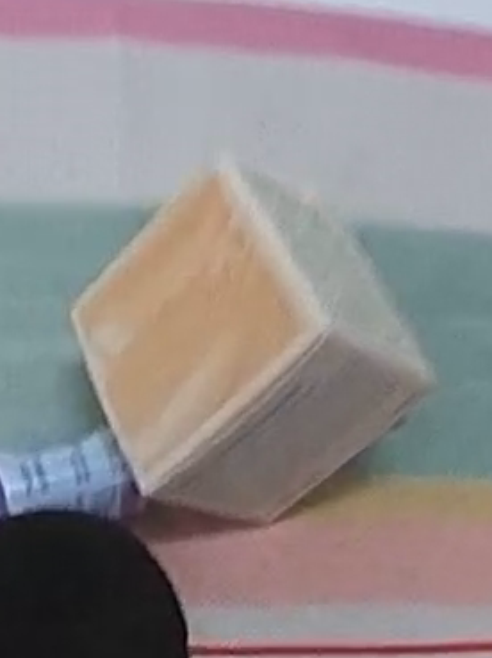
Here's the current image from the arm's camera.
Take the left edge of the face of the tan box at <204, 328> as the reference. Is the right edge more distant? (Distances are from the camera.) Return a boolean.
false
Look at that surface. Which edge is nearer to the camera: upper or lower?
lower
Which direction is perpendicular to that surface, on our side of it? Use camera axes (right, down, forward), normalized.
x=-0.60, y=-0.26, z=-0.76
